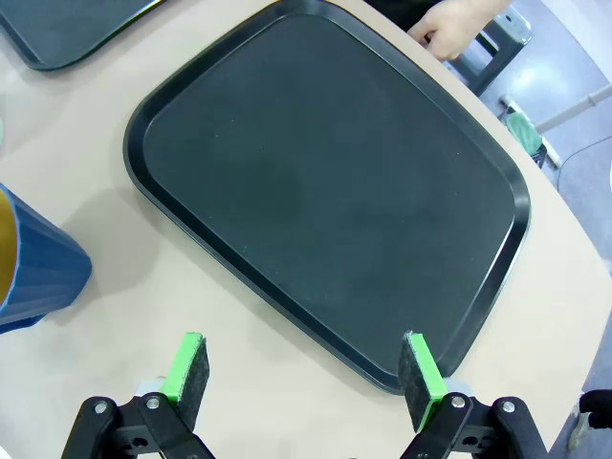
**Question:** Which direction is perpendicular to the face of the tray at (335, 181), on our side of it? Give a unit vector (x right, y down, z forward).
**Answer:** x=0.21, y=-0.18, z=-0.96

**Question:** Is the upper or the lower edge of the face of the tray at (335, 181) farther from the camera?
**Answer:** Upper

